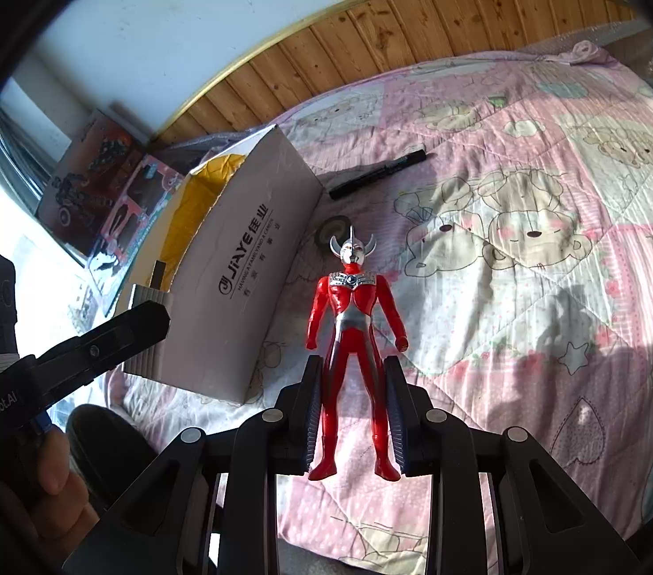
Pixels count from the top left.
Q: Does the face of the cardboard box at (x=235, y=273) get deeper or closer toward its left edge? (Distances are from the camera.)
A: closer
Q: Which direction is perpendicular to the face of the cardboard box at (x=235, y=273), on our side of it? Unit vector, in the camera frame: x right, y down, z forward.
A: [0.82, 0.03, -0.57]
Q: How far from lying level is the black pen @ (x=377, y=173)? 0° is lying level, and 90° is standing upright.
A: 1 deg
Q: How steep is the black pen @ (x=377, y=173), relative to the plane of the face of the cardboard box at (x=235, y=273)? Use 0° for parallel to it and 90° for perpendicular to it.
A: 65 deg
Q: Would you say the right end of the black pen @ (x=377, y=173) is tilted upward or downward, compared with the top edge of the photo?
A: up
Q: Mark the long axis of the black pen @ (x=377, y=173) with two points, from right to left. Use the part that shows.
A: (x=426, y=153) and (x=330, y=196)
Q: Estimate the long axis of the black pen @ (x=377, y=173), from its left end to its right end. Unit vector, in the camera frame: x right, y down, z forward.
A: [0.85, -0.36, -0.38]
